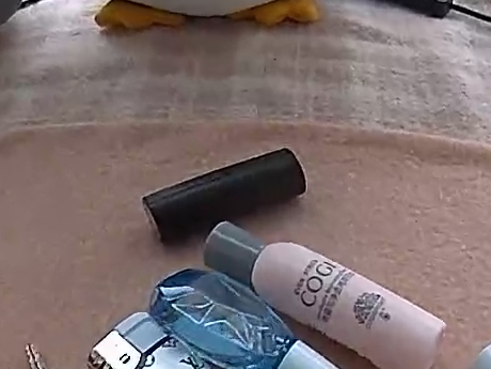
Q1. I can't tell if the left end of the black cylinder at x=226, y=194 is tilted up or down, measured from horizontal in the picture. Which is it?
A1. down

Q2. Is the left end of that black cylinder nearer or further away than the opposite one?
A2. nearer

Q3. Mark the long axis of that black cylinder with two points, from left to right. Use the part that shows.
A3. x=153, y=224 and x=300, y=165

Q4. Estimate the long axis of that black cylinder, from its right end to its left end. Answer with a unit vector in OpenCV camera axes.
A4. [-0.89, 0.38, -0.25]

